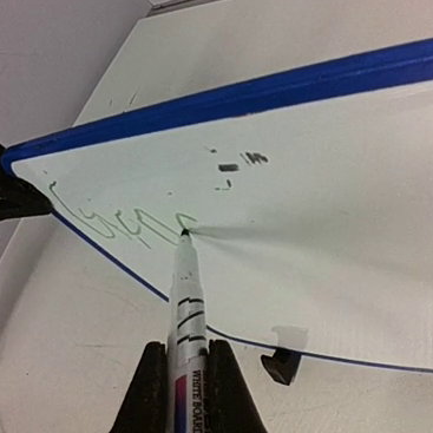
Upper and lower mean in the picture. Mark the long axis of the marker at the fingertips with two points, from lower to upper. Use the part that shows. <187, 432> and <186, 230>
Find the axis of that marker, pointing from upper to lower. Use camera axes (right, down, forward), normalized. (0.07, 0.44, -0.89)
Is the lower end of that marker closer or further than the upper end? Closer
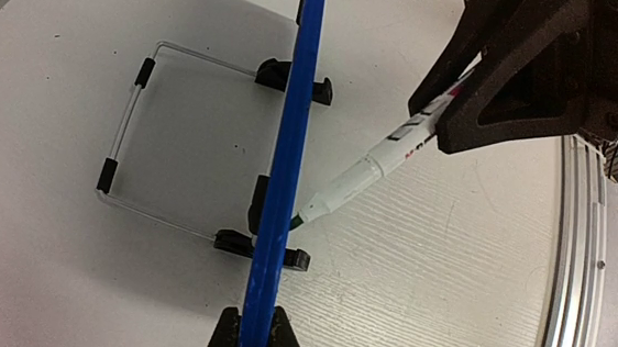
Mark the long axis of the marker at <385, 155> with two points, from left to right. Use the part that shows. <291, 229> and <475, 75>
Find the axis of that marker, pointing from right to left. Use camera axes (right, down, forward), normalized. (-0.79, 0.61, -0.09)
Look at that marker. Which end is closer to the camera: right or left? Left
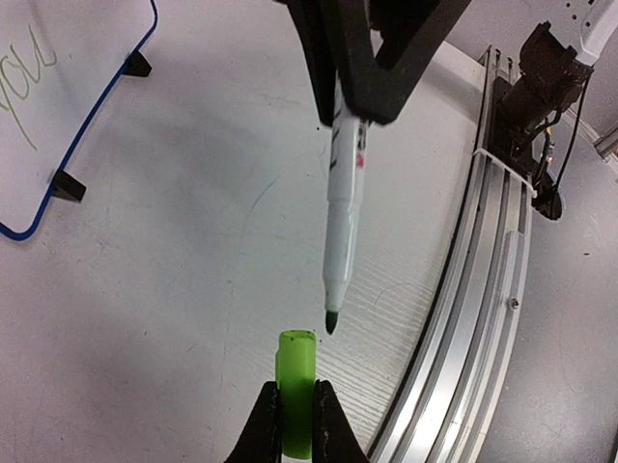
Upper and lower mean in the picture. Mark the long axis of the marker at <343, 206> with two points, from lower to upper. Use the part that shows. <330, 333> and <351, 79>
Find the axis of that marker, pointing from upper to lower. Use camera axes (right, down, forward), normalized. (-0.09, 0.99, -0.04)
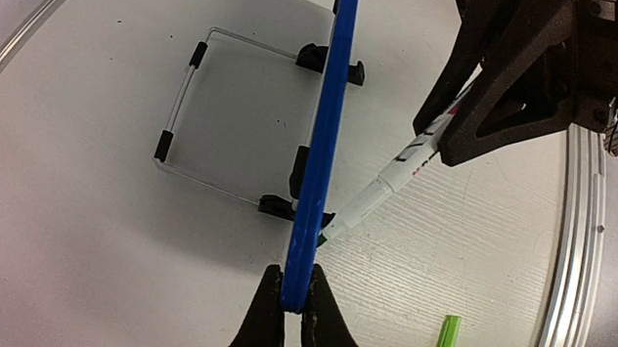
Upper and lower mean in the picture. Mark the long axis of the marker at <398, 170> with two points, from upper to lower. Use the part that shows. <472, 90> and <319, 245>
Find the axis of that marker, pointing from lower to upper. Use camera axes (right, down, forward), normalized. (0.74, -0.68, -0.01)
